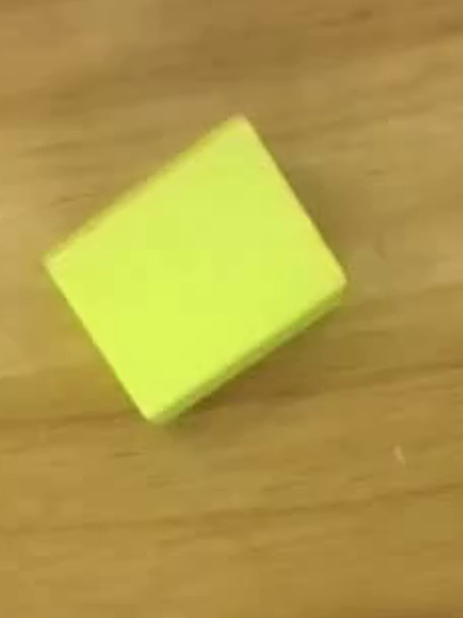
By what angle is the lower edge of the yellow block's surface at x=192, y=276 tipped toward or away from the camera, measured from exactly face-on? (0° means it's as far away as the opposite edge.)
away from the camera by 1°

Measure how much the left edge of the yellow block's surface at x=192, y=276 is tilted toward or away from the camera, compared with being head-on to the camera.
toward the camera by 3°

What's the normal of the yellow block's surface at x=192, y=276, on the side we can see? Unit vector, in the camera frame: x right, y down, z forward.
(0.07, 0.04, -1.00)

